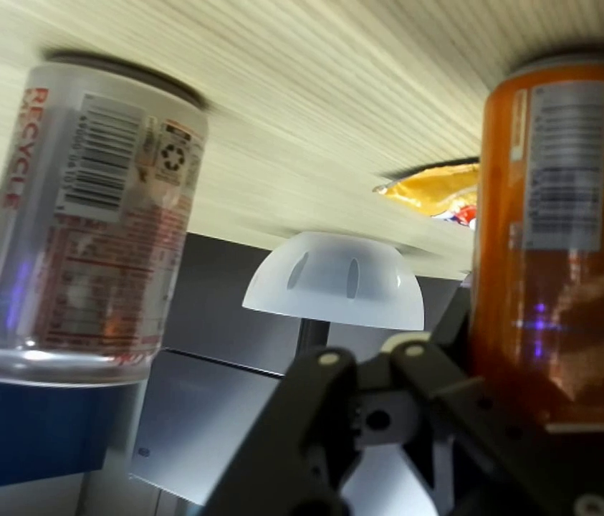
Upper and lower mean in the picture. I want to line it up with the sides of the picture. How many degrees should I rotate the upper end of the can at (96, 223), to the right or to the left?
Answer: turn it left by 6°
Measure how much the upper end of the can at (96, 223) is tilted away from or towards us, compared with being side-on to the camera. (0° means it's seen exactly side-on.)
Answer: towards by 4°
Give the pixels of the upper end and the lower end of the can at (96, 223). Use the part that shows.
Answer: (114, 60) and (78, 386)
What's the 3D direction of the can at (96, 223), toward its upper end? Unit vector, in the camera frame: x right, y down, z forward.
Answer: [0.12, -0.99, -0.08]
